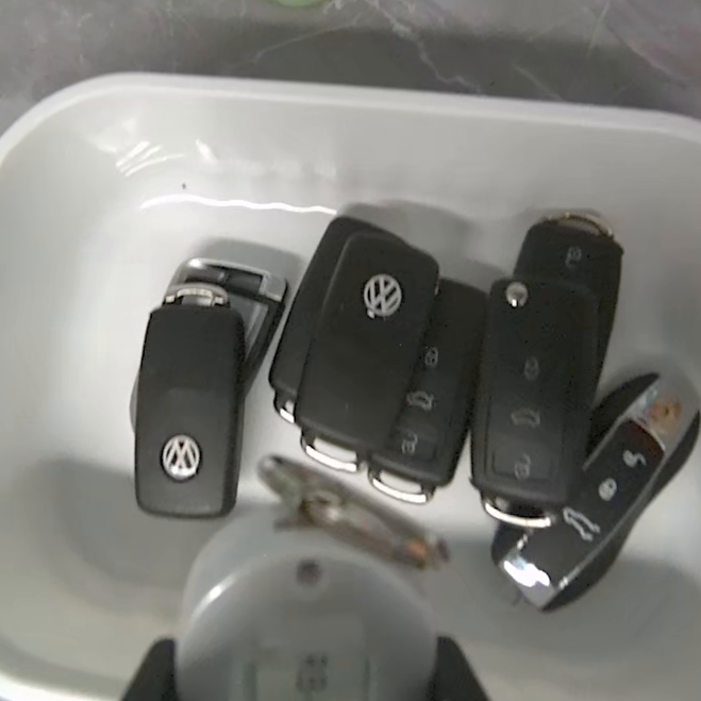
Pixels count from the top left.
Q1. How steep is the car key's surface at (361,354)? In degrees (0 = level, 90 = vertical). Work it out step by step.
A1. Normal (right, down, forward): [0.14, -0.08, -0.99]
Up: [-0.01, -0.14, -0.99]
Result: 9°

